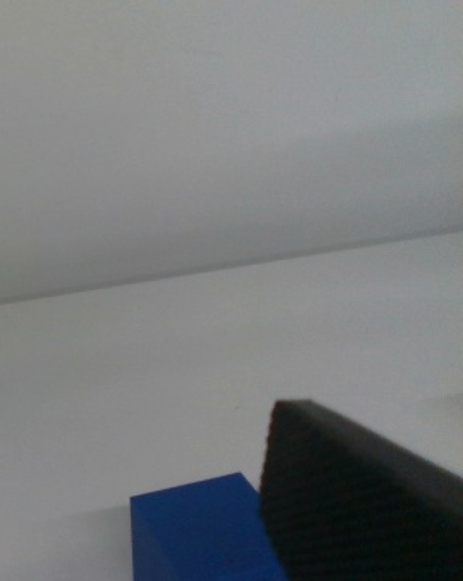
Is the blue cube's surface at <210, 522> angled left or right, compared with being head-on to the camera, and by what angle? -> 8 degrees right
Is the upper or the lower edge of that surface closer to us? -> lower
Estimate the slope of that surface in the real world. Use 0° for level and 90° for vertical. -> 4 degrees
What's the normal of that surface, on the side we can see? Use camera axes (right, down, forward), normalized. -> (0.08, -0.87, -0.48)
